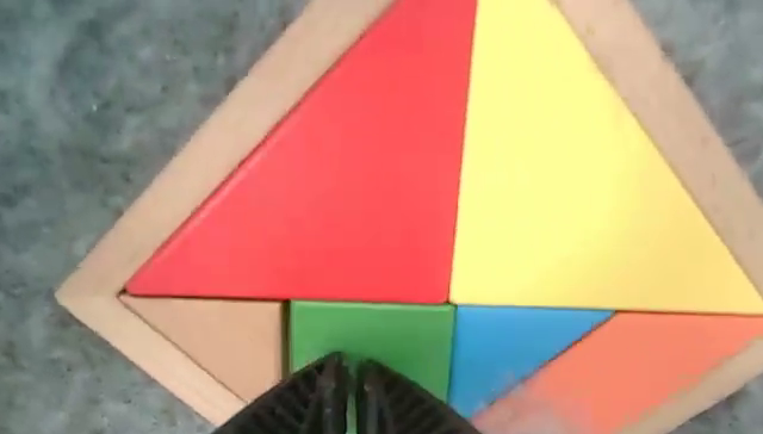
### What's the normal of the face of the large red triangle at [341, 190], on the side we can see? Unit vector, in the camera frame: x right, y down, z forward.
[-0.02, 0.27, -0.96]

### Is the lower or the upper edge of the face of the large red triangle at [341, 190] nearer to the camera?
the upper edge

